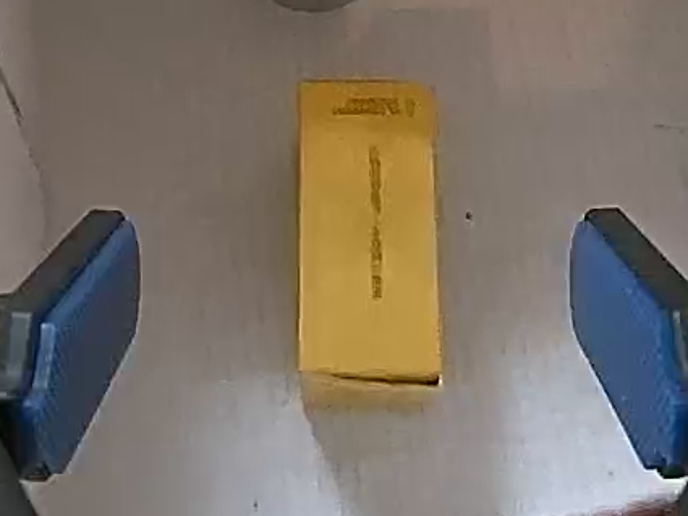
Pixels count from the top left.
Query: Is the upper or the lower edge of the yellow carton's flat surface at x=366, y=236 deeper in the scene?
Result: upper
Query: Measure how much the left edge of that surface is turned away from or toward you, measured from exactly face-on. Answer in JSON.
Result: {"direction": "toward", "degrees": 3}
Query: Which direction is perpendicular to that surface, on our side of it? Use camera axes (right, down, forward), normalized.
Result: (0.03, -0.34, -0.94)
